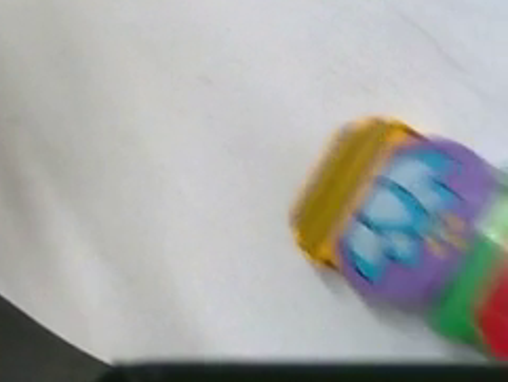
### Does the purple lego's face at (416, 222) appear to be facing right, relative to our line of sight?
nope

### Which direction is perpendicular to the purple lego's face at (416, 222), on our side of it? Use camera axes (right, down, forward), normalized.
[-0.41, -0.19, -0.89]

